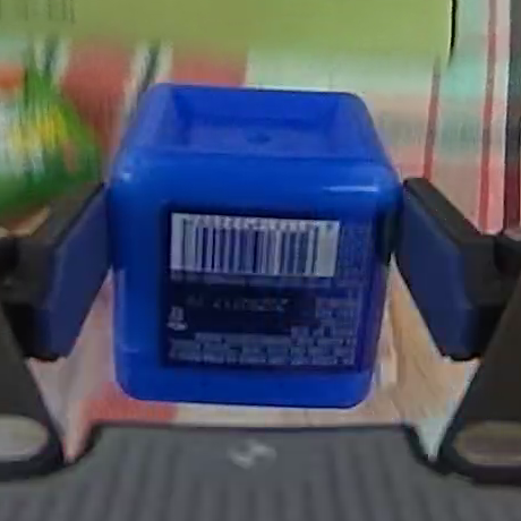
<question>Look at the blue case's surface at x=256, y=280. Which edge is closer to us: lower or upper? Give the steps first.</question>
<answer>Normal (right, down, forward): x=0.00, y=0.38, z=-0.92
Result: upper</answer>
